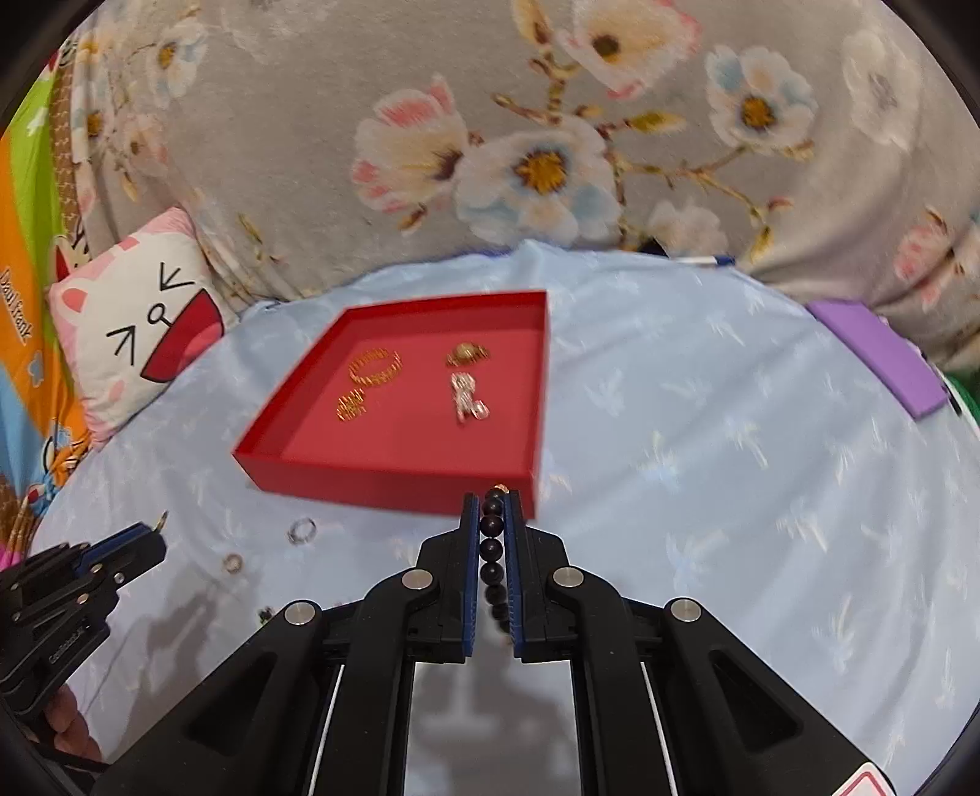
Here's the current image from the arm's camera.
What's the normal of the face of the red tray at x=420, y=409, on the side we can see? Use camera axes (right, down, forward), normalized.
x=-0.14, y=-0.75, z=-0.65
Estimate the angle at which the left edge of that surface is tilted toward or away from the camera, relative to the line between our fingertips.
away from the camera by 8 degrees
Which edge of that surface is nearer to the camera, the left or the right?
the right edge
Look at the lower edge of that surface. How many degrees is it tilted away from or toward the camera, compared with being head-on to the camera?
toward the camera by 49 degrees
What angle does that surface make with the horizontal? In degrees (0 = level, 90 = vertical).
1 degree
